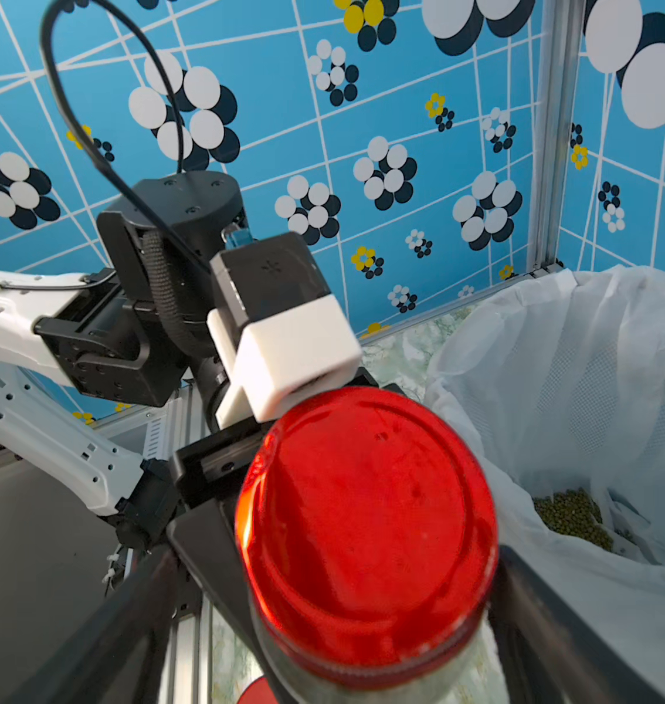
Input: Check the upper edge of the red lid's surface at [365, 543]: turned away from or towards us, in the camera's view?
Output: Away from us.
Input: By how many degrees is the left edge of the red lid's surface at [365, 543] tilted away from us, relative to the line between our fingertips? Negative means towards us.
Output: -1
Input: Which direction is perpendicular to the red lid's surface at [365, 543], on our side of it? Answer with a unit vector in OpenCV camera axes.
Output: [0.04, -0.59, -0.81]
